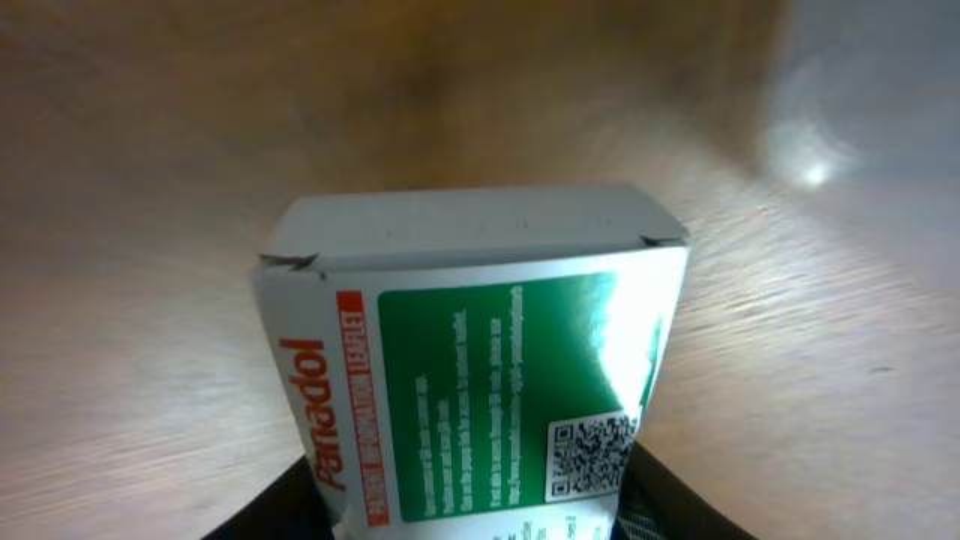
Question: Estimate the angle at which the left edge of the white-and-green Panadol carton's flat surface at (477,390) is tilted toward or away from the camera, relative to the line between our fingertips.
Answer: 7 degrees toward

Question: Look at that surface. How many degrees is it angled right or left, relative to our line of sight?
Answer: 9 degrees right

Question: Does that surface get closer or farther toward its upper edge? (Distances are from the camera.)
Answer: closer

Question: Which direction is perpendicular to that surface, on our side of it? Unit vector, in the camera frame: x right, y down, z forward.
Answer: [0.12, 0.42, -0.90]

